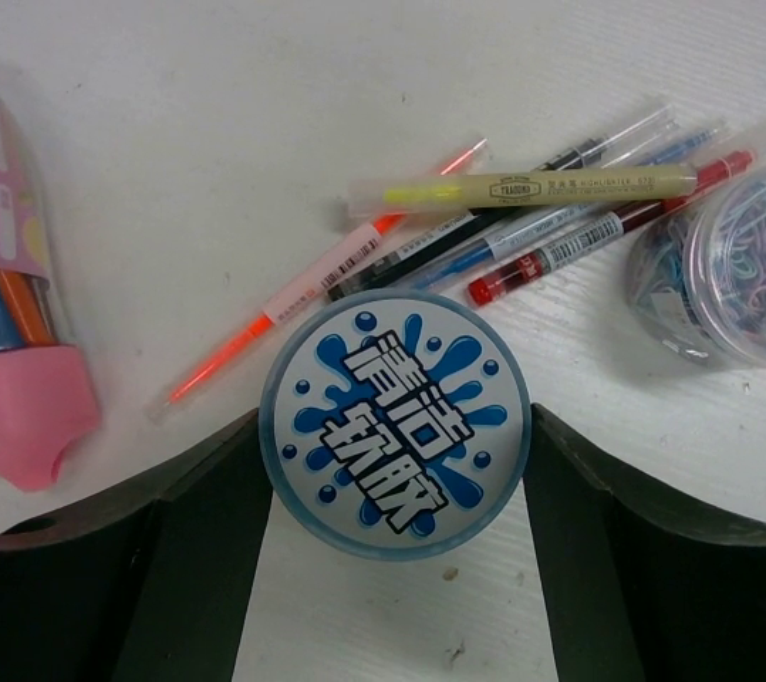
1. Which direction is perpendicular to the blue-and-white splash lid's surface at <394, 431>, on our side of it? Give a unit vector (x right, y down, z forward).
[0.00, -0.12, -0.99]
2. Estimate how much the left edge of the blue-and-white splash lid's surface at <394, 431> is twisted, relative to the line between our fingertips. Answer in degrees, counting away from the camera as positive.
-4
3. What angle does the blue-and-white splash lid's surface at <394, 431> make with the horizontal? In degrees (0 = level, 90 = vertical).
3 degrees
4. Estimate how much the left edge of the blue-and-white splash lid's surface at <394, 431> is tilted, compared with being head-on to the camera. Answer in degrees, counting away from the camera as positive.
-1
